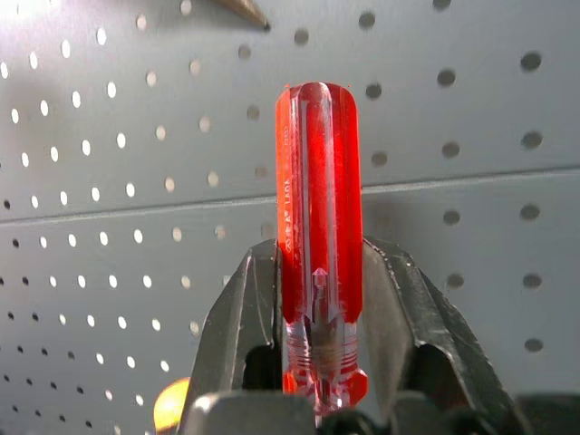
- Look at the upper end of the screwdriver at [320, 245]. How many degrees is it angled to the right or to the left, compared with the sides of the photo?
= 2° left
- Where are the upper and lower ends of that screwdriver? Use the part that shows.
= [316, 82] and [325, 420]
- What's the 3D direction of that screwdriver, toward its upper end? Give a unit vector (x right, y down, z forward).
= x=-0.03, y=-1.00, z=0.02
